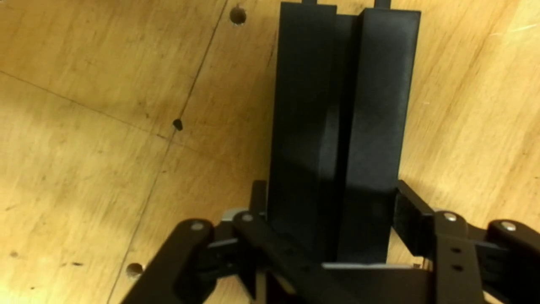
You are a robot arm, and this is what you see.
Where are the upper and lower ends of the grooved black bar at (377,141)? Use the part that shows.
(395,8) and (359,265)
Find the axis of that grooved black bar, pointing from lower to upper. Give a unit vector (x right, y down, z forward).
(0.08, -0.98, -0.17)
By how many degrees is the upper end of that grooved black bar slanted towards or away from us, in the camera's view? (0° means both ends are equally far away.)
towards by 7 degrees
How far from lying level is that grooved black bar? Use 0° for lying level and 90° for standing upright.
6 degrees
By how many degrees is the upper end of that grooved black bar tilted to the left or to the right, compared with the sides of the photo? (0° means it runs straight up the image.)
right by 8 degrees
